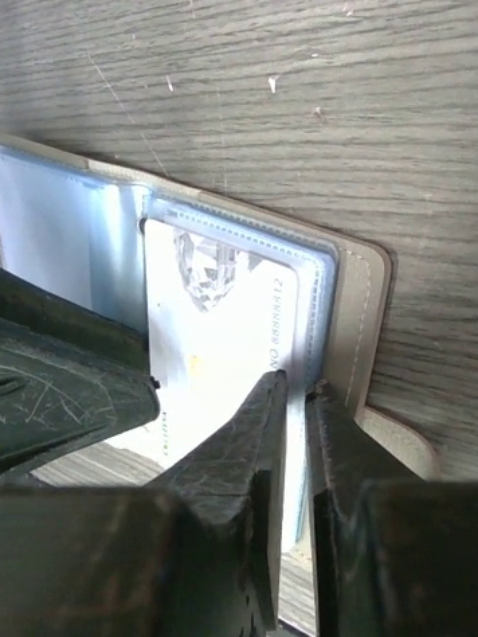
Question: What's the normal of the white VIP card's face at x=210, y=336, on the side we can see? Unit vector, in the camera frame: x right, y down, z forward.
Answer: [-0.66, 0.29, -0.69]

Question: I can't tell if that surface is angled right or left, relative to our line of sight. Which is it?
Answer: left

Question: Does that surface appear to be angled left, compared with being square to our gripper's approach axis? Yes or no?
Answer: yes

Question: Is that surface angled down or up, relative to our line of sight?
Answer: down

